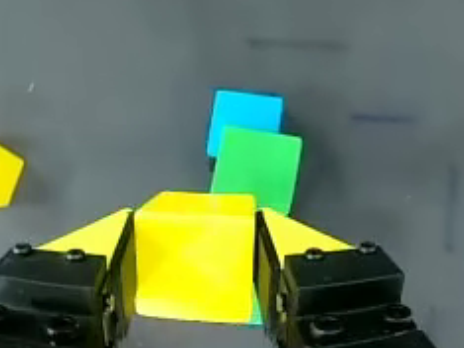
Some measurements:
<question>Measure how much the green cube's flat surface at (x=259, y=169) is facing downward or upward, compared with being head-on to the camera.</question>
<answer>2° down</answer>
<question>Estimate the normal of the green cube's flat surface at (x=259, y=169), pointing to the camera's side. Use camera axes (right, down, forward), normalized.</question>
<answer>x=-0.05, y=0.05, z=-1.00</answer>
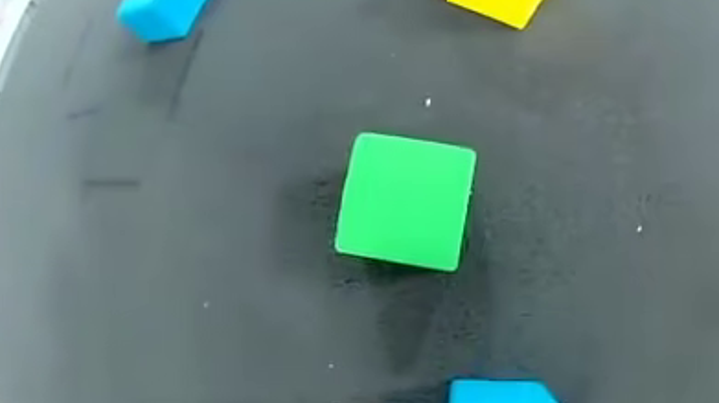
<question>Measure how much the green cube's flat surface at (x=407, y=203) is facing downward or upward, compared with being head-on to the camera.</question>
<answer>9° up</answer>
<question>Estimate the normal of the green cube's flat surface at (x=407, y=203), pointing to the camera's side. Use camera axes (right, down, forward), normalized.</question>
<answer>x=-0.24, y=-0.16, z=-0.96</answer>
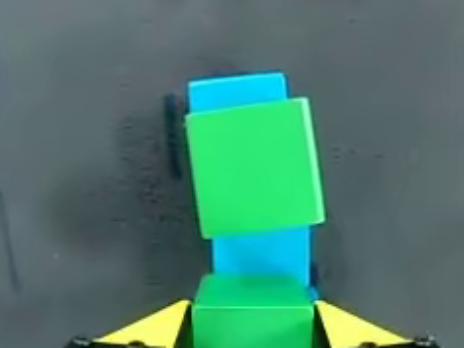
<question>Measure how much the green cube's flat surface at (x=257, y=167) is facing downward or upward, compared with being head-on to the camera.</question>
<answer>1° down</answer>
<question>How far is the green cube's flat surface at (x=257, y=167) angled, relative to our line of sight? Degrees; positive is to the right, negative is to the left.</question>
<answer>-1</answer>
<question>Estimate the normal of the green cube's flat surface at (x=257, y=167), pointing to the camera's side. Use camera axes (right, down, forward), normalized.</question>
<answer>x=-0.08, y=0.04, z=-1.00</answer>
